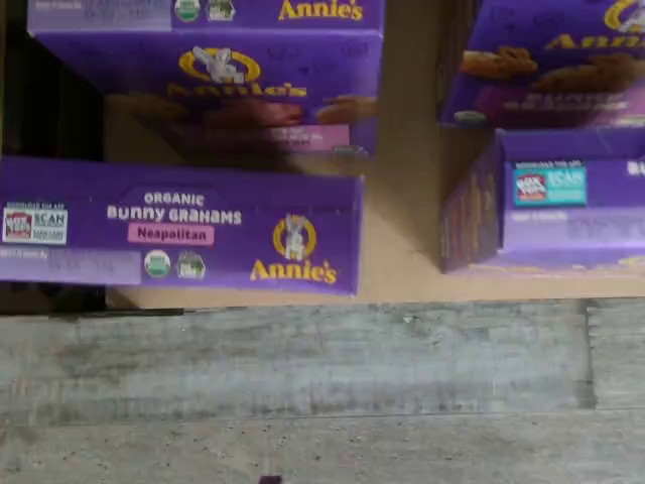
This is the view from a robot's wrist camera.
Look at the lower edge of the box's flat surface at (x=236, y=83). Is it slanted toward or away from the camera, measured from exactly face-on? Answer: away from the camera
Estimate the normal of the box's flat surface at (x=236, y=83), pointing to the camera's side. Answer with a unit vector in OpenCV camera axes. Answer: x=-0.02, y=0.99, z=-0.10
